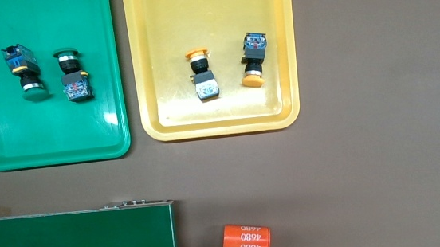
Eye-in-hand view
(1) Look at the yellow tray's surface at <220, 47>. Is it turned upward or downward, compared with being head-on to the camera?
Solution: Up
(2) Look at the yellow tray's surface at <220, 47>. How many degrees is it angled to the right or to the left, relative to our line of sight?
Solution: 0 deg
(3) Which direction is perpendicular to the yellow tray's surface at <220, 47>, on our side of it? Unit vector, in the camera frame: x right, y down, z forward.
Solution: [0.00, -0.08, -1.00]
